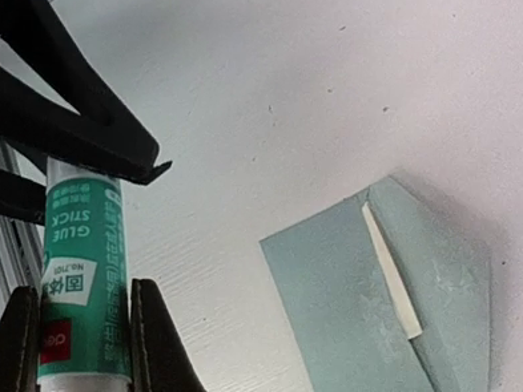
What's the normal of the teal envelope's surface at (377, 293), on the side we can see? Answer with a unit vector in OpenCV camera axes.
x=-0.13, y=-0.27, z=-0.96

